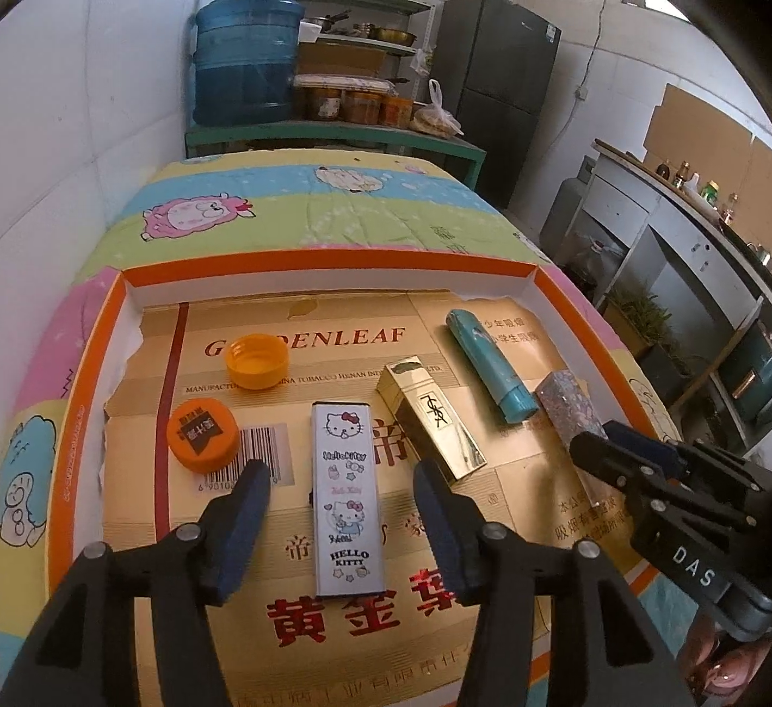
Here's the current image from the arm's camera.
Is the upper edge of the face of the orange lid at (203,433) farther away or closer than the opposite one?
farther away
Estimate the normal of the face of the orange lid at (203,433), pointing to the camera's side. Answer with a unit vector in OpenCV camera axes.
[0.28, -0.58, -0.77]
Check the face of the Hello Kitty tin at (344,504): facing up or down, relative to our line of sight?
up
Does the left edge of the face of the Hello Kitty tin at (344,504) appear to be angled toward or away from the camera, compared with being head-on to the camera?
toward
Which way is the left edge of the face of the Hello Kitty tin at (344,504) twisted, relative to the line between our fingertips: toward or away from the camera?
toward
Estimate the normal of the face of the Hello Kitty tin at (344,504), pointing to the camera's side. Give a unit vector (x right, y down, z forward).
[0.26, -0.62, -0.74]
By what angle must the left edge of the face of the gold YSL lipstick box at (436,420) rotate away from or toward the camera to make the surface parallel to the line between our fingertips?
turn it 5 deg away from the camera
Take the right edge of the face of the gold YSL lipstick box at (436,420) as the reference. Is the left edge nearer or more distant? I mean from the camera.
nearer
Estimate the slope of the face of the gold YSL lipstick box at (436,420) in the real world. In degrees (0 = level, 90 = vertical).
4 deg
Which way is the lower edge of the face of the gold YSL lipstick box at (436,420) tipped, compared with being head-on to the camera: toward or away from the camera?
toward
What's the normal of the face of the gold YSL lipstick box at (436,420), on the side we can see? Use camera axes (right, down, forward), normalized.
[0.20, -0.62, -0.76]
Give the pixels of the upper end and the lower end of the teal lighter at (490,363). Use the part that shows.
(452,309) and (525,420)
